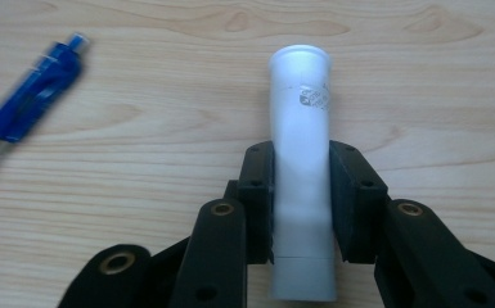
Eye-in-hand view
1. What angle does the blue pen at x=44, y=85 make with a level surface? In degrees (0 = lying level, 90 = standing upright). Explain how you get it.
Ends: lower x=2, y=140; upper x=81, y=35
Axis, upper to lower (right, down, forward): [-0.38, 0.88, -0.27]
Up: [-0.11, -0.38, -0.92]
Result: 3 deg
